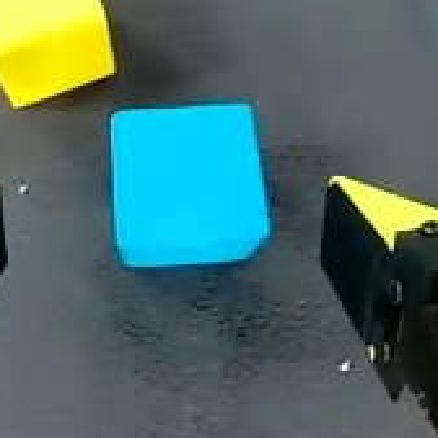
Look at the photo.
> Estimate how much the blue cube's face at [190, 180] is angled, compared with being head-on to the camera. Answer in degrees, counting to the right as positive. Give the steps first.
Normal (right, down, forward): x=0.05, y=-0.24, z=-0.97
Result: 0
